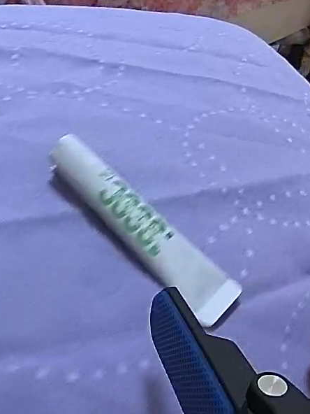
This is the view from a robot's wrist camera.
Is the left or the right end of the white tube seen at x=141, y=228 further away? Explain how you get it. Ends: right x=226, y=313; left x=54, y=146
Axis, left to right (right, down, forward): (0.72, 0.66, -0.20)
Result: the left end
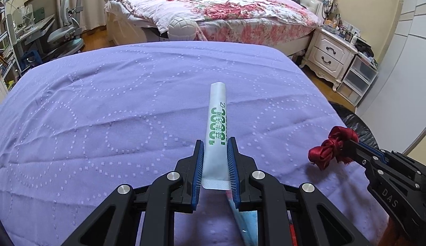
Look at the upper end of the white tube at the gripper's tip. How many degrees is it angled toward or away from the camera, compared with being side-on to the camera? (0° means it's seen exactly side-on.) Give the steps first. Ends: upper x=218, y=82; lower x=215, y=189
Axis, lower to upper (right, down, forward): (0.04, -0.84, 0.54)
Result: 32° away from the camera
